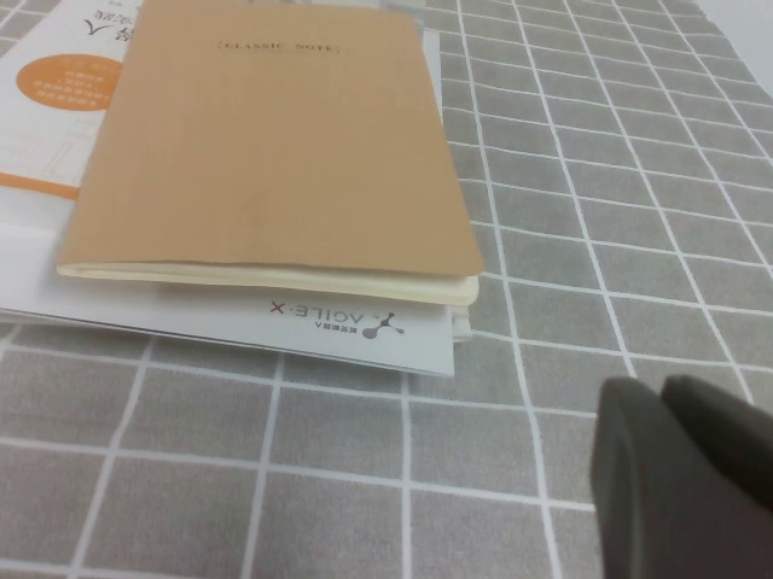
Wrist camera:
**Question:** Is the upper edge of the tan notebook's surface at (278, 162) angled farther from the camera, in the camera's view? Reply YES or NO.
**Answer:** YES

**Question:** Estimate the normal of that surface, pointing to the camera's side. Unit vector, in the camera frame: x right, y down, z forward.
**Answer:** x=0.11, y=-0.72, z=-0.69

